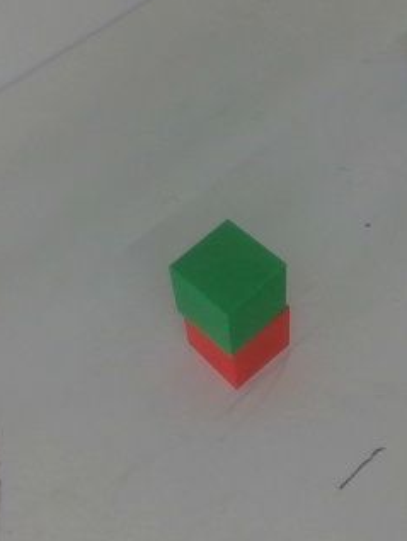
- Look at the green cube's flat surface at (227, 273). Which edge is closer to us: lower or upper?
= lower
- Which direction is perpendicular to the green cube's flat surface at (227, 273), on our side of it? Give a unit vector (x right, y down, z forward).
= x=-0.07, y=-0.51, z=-0.86
